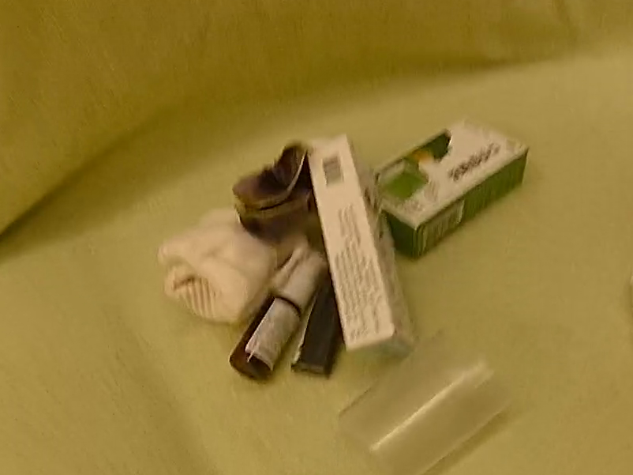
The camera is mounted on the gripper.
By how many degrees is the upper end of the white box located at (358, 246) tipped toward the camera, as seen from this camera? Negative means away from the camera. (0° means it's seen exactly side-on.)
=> -26
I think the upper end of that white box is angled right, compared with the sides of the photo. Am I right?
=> No.
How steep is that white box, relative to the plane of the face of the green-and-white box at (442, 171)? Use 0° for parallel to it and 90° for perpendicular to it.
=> 15 degrees.
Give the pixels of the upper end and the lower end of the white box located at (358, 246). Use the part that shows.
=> (330, 137) and (385, 355)
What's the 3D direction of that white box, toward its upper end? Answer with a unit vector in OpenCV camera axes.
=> x=-0.20, y=-0.87, z=0.45
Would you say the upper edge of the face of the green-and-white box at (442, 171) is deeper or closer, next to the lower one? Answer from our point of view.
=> Deeper.
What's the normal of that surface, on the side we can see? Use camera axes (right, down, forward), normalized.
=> x=-0.03, y=-0.67, z=-0.74
